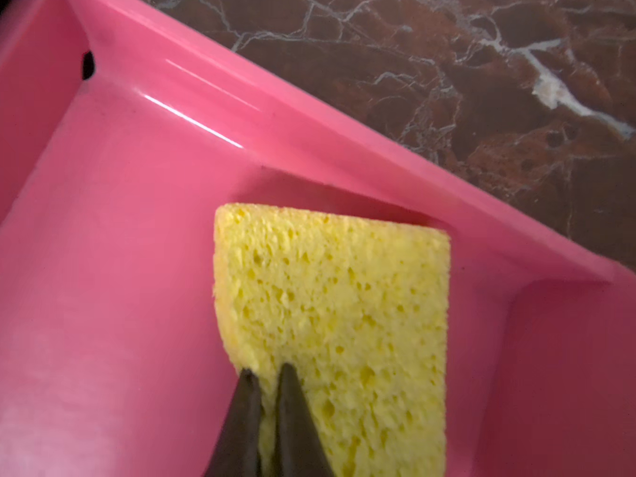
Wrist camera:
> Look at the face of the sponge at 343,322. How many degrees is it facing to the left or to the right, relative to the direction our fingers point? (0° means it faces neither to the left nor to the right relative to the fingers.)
right by 17 deg
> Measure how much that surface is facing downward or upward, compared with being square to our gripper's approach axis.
up by 39 deg
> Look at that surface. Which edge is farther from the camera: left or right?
right
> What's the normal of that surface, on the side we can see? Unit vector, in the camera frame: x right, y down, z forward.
x=0.39, y=-0.09, z=-0.92
